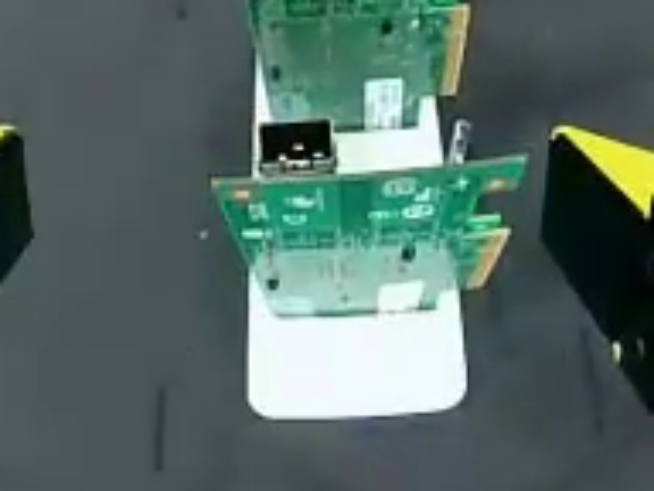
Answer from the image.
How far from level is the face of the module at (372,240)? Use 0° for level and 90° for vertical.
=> 89 degrees
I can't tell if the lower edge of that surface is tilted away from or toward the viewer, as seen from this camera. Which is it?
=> Away from the viewer
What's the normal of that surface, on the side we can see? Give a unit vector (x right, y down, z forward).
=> (0.02, 0.94, -0.34)
